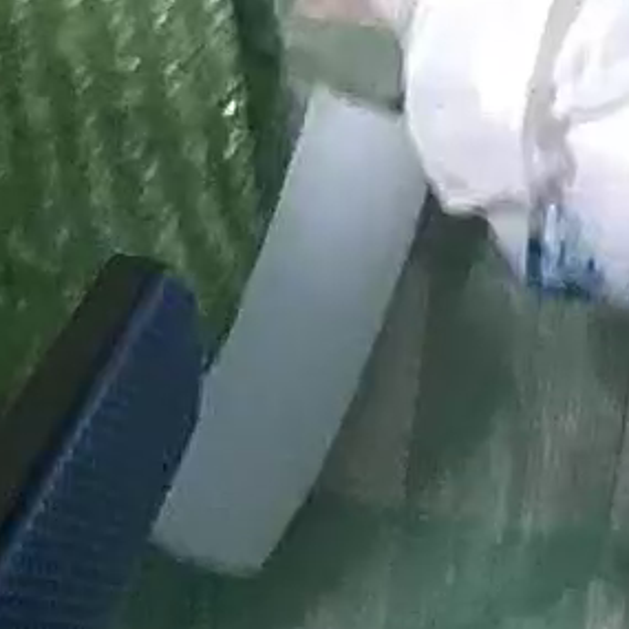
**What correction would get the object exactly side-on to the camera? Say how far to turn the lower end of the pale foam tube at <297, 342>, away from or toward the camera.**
turn it 10 degrees toward the camera

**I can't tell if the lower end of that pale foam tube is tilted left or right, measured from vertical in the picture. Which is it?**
left

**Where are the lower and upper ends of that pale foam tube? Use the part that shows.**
<211, 571> and <385, 113>

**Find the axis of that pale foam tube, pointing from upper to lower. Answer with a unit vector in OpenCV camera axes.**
(-0.36, 0.92, 0.14)

